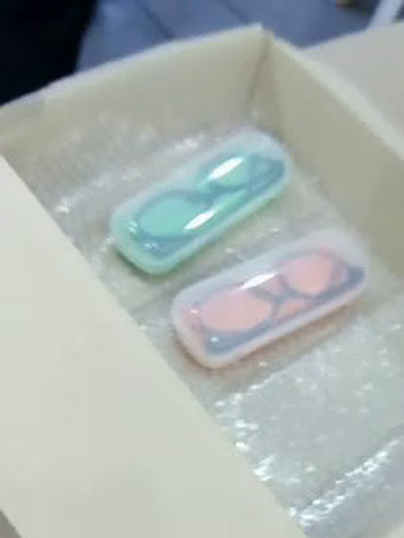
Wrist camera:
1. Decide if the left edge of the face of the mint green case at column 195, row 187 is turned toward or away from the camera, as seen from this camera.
Toward
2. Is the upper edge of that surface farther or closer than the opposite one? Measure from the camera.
Farther
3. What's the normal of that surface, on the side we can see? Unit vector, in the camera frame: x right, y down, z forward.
[0.13, -0.53, -0.84]
